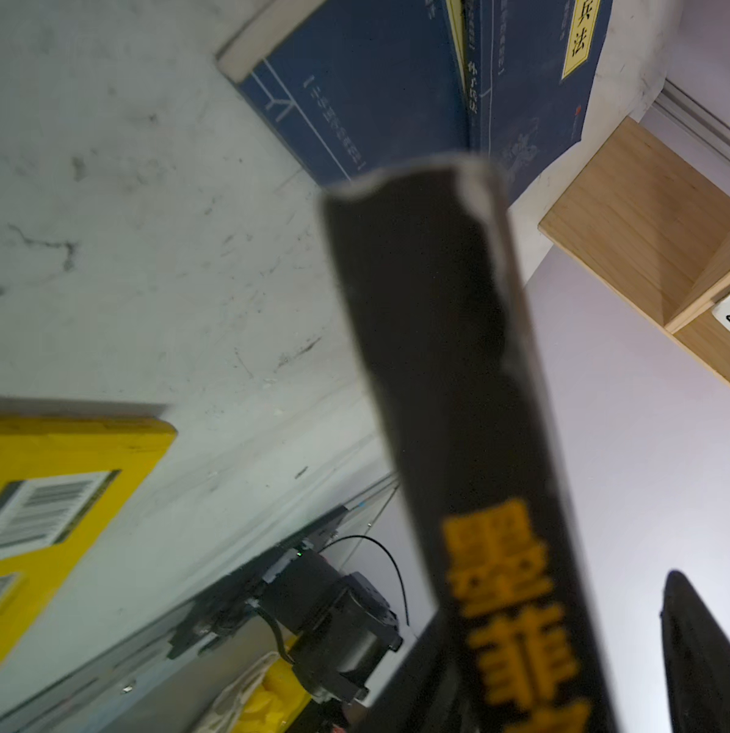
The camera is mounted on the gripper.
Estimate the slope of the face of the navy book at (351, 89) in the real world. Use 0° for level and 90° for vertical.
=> 1°
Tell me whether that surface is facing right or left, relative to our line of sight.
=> right
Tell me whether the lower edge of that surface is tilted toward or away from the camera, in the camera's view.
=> away
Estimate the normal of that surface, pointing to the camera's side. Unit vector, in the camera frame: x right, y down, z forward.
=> (0.69, 0.62, -0.37)
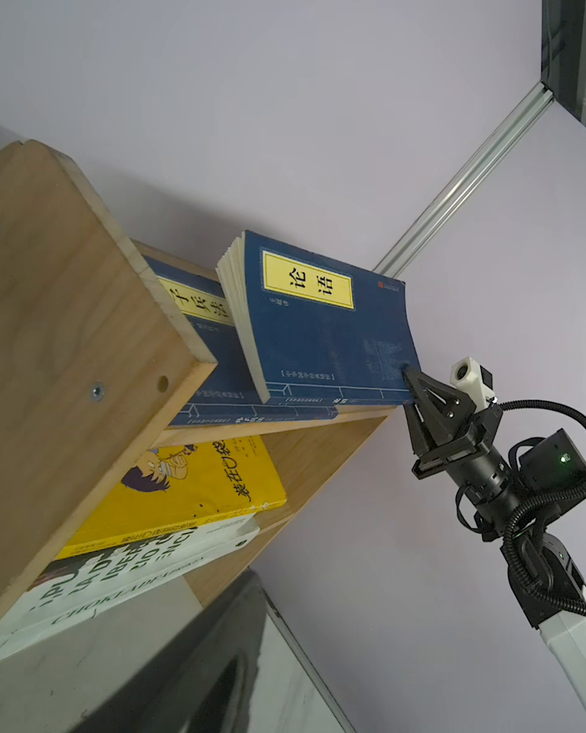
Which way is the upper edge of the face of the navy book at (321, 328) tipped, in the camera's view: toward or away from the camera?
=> away
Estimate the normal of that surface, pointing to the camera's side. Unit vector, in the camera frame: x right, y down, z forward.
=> (0.53, -0.33, -0.78)
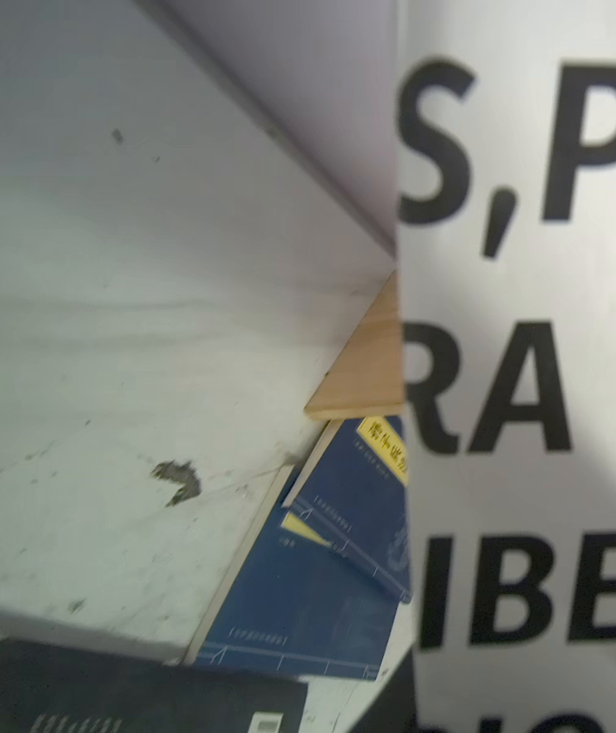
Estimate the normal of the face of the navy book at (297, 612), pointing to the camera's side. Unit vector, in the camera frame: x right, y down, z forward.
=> (0.62, -0.07, -0.78)
